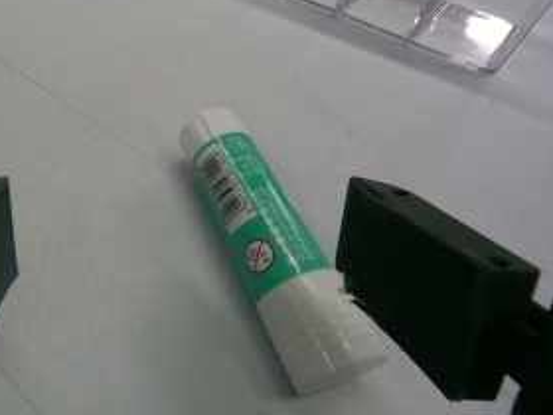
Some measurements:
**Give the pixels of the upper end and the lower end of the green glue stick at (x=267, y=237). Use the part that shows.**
(x=200, y=114) and (x=346, y=380)

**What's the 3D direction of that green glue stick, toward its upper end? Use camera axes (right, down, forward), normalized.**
[-0.44, -0.79, 0.42]

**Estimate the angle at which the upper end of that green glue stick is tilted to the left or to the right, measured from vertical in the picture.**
Left by 29 degrees

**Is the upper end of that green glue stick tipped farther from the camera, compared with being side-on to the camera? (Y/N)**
Y

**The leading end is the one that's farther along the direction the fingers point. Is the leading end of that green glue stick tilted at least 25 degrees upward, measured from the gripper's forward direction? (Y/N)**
Y

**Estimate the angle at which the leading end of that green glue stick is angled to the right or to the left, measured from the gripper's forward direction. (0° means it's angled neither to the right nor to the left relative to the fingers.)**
Left by 20 degrees

